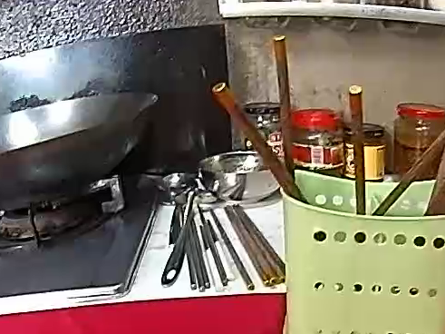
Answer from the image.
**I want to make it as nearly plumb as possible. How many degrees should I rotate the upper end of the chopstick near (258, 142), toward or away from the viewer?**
turn it away from the viewer by 23°

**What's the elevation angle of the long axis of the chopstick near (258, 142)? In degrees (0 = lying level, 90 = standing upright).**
55°

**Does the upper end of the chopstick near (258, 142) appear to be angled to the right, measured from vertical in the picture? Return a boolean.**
false

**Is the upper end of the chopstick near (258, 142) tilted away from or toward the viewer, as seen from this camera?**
toward the viewer

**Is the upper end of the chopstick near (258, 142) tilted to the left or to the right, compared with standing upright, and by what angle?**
to the left by 29°

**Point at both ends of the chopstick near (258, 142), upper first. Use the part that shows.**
(215, 84) and (300, 202)

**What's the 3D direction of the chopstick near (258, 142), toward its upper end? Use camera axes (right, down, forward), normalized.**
[-0.52, -0.67, -0.53]

